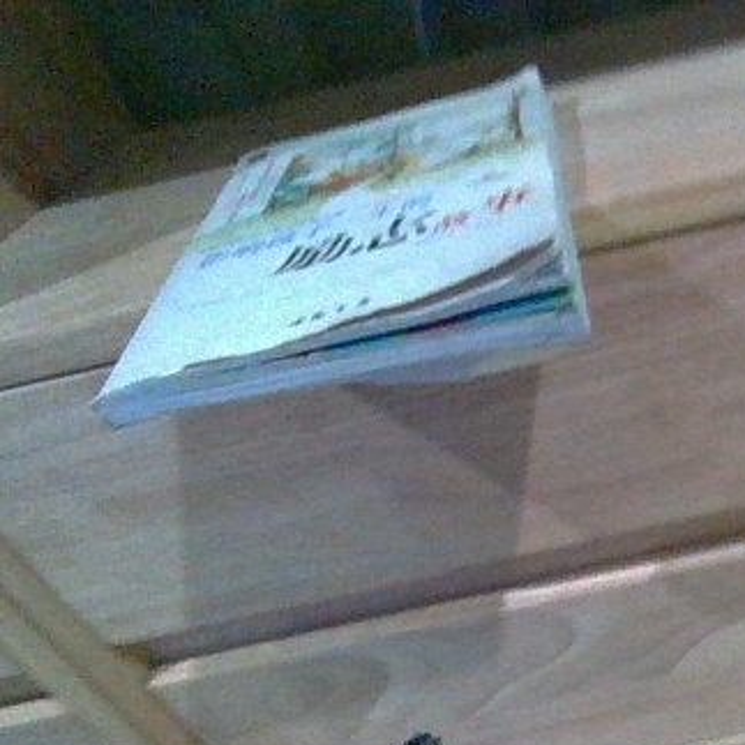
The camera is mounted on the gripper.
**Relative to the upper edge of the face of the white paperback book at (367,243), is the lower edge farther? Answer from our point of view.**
nope

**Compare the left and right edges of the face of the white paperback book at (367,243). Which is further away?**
the left edge

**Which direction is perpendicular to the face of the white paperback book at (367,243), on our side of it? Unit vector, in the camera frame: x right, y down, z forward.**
(-0.41, -0.81, -0.42)

